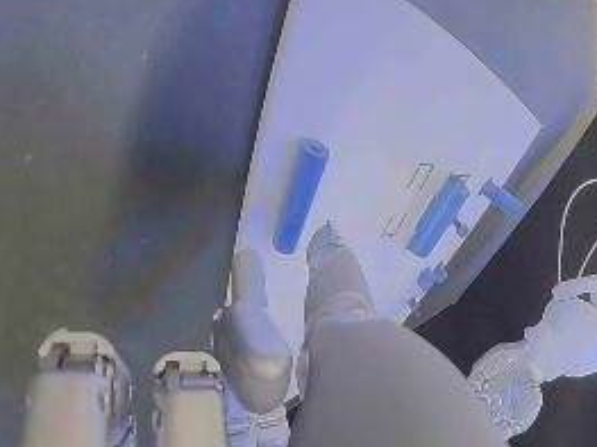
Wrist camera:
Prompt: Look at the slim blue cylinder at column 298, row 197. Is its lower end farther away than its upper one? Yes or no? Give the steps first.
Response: Ends: lower column 281, row 252; upper column 317, row 142
Axis, upper to lower (right, down, forward): (-0.31, 0.75, 0.58)
Result: yes

